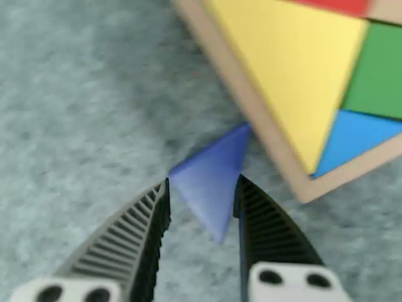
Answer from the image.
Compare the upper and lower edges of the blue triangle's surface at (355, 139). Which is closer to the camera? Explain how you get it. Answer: Normal (right, down, forward): x=-0.05, y=0.35, z=-0.94
Result: Upper.
